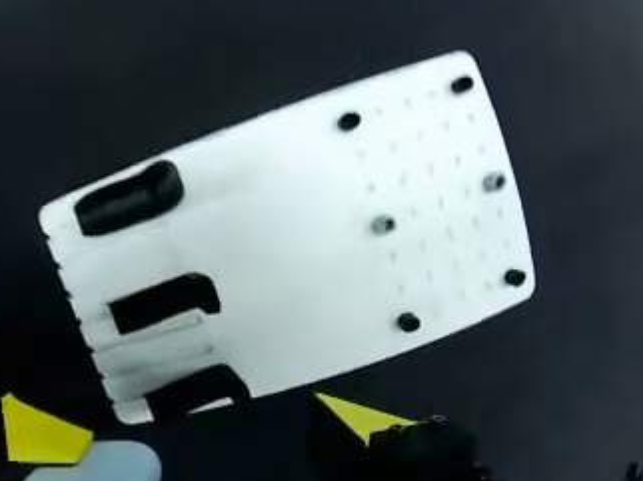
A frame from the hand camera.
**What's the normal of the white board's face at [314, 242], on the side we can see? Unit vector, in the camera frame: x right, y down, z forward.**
[0.11, 0.10, -0.99]

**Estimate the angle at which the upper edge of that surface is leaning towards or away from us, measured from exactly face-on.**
6° towards us.

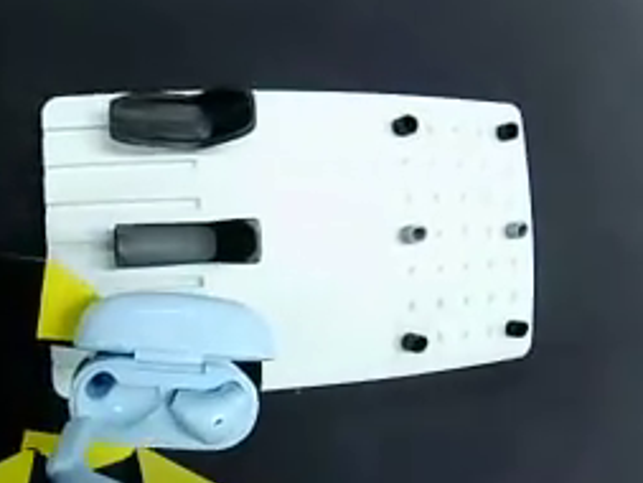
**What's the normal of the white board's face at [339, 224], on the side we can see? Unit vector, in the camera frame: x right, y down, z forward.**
[0.34, -0.02, -0.94]

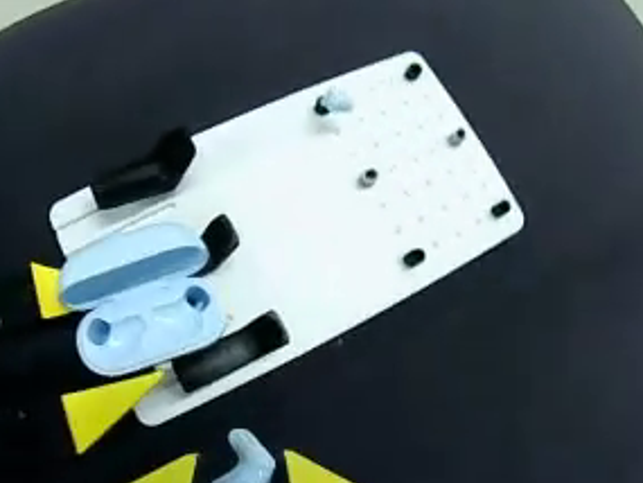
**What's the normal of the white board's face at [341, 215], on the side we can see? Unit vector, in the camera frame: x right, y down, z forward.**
[0.16, -0.26, -0.95]

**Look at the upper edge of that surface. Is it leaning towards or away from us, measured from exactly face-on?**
Away from us.

